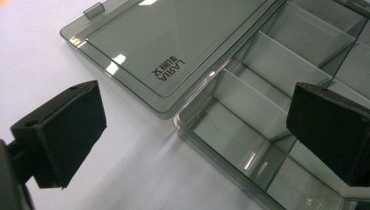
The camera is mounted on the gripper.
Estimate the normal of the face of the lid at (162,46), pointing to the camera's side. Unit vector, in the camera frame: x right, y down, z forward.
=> x=0.08, y=-0.39, z=-0.92
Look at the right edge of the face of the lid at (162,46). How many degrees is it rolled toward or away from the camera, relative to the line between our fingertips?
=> 5° away
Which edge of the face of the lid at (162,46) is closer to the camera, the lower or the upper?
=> lower
